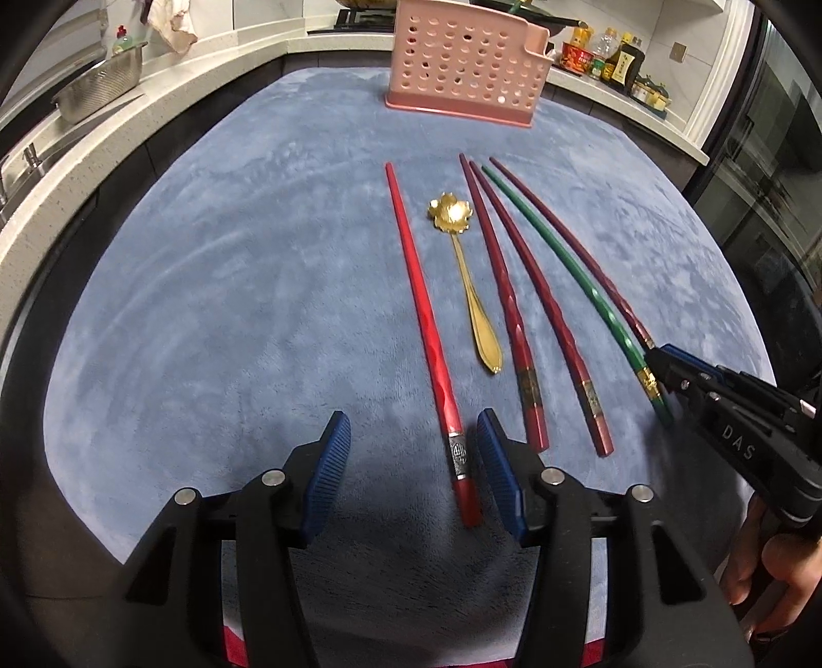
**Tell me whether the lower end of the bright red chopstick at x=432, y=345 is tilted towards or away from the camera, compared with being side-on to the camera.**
Towards.

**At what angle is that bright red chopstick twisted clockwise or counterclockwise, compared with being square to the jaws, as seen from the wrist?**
14° counterclockwise.

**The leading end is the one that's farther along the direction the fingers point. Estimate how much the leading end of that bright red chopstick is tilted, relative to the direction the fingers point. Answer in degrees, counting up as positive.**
45

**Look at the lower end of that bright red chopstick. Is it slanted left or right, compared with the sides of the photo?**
Right.

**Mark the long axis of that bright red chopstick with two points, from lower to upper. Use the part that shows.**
x=473, y=527 and x=387, y=162

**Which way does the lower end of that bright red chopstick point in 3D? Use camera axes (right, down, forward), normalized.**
x=0.18, y=0.86, z=-0.48

